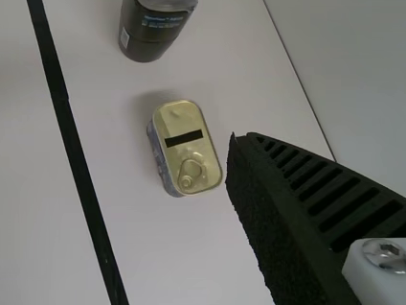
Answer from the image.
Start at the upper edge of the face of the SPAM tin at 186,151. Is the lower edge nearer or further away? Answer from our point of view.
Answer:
Nearer.
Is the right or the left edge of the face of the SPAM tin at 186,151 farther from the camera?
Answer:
The right edge.
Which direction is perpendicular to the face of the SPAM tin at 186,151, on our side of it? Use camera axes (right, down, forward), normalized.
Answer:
(0.31, -0.22, -0.92)
